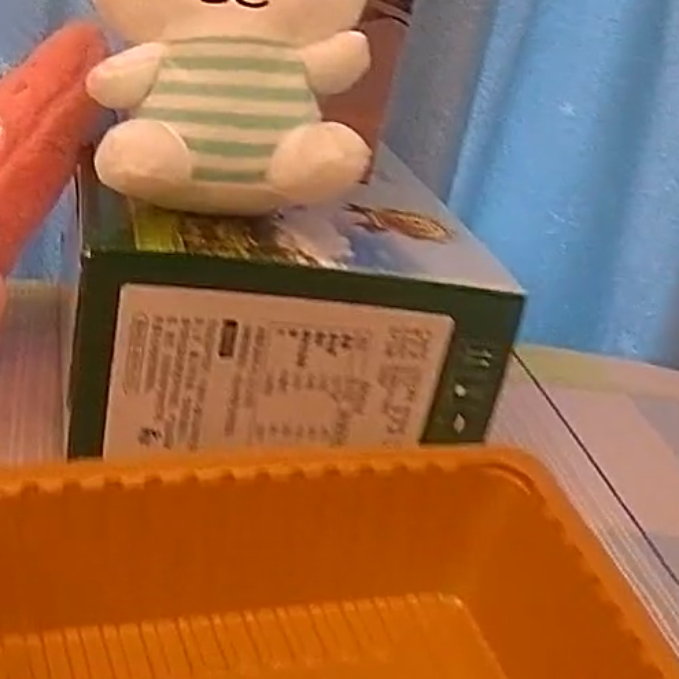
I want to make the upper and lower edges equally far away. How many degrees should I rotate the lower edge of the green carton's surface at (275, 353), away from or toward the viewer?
turn it toward the viewer by 25°

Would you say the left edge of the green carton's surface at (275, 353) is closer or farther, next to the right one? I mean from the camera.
closer

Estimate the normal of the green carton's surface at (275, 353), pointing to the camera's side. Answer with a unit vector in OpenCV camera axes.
[0.23, 0.41, -0.88]

